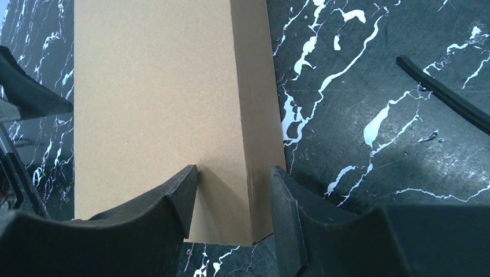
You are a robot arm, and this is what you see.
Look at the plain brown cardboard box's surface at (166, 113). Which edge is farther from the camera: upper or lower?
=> upper
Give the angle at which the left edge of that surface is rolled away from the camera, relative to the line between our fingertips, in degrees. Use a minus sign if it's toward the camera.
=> 31
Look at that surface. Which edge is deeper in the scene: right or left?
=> left
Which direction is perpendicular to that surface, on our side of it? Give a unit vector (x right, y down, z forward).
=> (-0.51, -0.07, -0.86)
